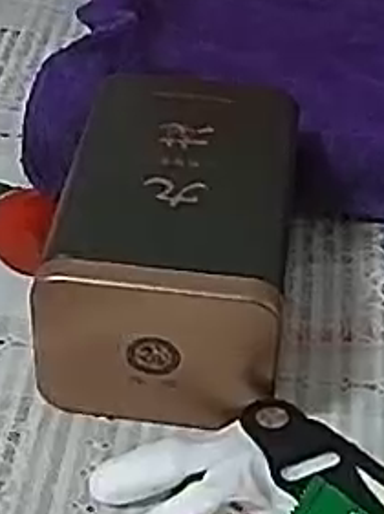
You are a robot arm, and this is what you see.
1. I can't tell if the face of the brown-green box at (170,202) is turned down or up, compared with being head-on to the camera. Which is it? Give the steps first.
Normal (right, down, forward): [0.03, -0.74, -0.68]
Result: Up
